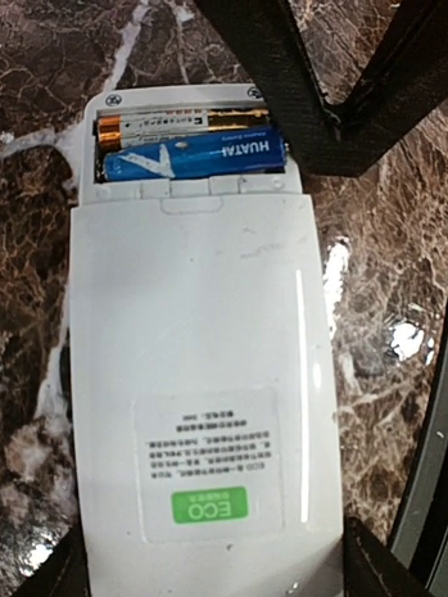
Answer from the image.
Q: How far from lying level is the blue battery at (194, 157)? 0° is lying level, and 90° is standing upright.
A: 6°
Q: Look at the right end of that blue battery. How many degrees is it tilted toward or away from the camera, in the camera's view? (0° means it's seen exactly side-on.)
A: 1° away
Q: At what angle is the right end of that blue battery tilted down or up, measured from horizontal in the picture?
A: 7° up
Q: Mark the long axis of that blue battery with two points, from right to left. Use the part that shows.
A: (284, 148) and (104, 170)
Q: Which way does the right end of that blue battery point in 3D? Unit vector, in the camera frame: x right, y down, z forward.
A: x=0.99, y=-0.12, z=0.04
